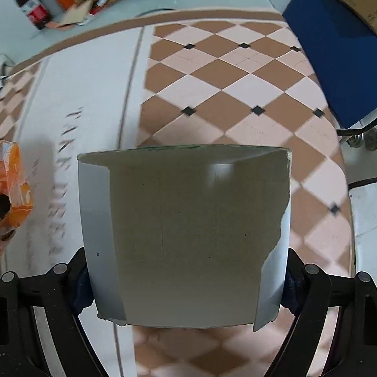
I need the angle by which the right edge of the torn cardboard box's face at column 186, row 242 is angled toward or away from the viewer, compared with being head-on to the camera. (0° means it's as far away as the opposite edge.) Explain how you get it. Normal (right, down, forward): x=-0.02, y=0.05, z=-1.00
Result: Toward by 2 deg
